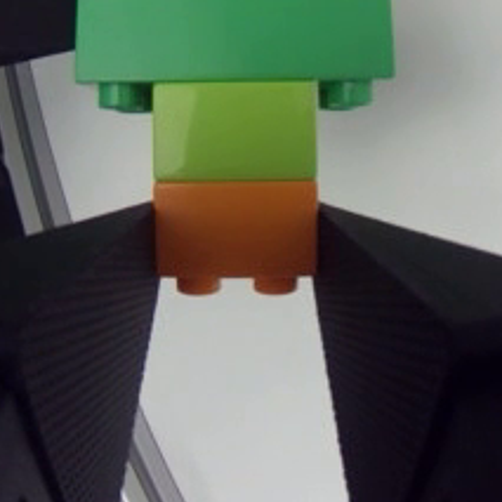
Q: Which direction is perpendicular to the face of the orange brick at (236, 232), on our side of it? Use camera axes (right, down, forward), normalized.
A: x=-0.02, y=0.29, z=-0.96
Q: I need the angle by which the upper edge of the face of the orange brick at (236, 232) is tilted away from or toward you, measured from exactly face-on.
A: 15° toward me
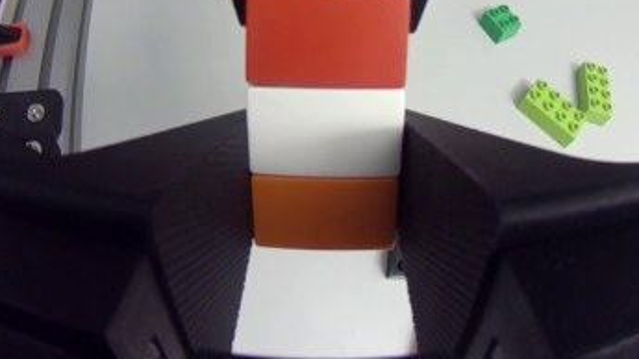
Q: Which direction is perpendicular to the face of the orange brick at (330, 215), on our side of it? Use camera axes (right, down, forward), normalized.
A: x=-0.02, y=0.49, z=-0.87
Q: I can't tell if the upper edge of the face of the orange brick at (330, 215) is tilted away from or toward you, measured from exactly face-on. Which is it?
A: Toward me
